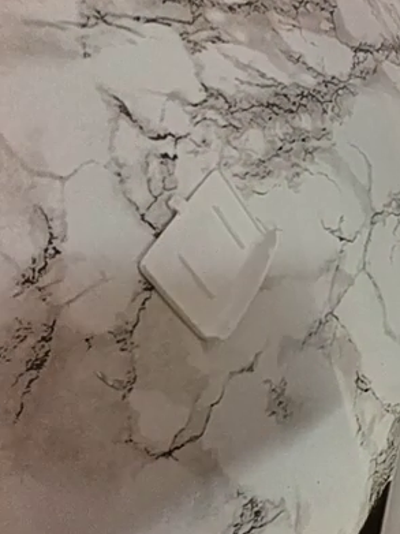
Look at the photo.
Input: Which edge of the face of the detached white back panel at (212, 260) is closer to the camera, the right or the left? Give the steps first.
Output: Normal (right, down, forward): x=0.65, y=-0.17, z=-0.75
Result: left
